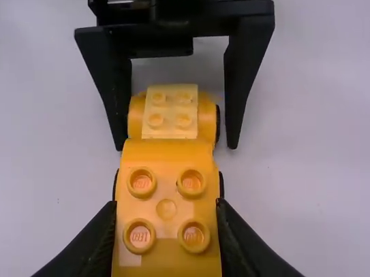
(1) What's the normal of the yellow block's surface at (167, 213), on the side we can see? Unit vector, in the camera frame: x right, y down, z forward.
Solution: x=0.06, y=-0.41, z=-0.91
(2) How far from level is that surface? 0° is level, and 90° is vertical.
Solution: 5 deg
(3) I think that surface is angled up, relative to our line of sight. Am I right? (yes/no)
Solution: yes
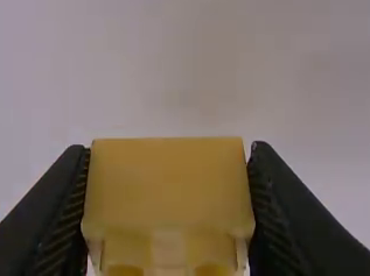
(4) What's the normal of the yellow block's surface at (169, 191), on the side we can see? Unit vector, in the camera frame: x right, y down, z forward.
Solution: x=0.01, y=-0.50, z=-0.87
